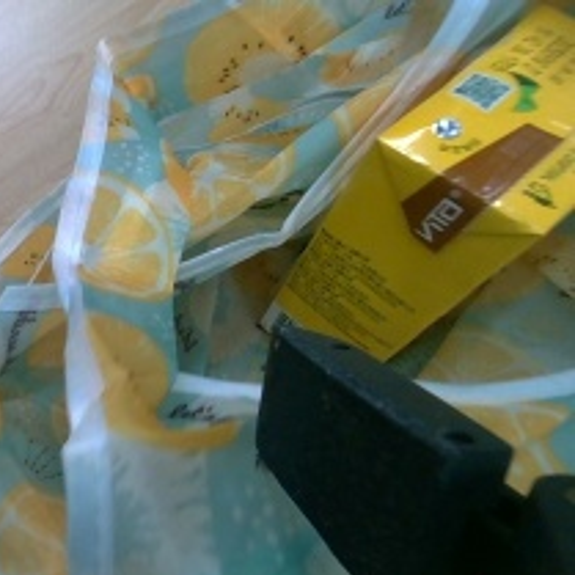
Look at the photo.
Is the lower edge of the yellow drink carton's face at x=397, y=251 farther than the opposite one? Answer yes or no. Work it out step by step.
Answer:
Normal (right, down, forward): (-0.59, 0.59, -0.56)
Result: yes
